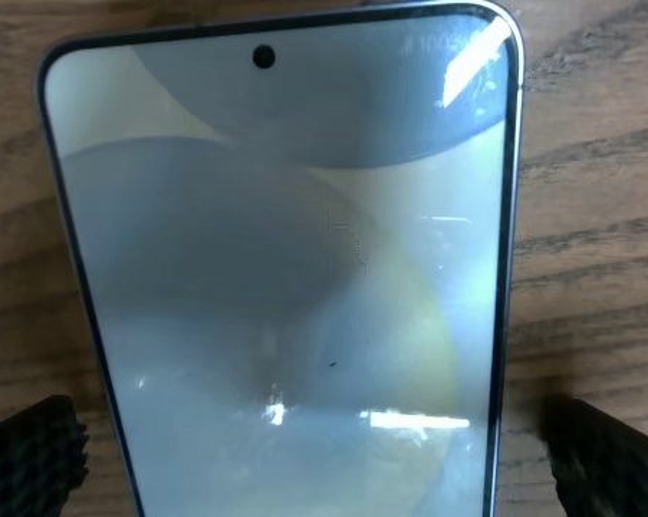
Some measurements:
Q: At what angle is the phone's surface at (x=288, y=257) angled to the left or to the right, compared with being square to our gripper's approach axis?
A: 3° left
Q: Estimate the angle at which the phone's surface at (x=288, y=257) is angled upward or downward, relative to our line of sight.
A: 19° down
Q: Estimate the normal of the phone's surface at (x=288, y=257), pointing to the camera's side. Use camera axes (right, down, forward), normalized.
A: x=-0.03, y=0.32, z=-0.95
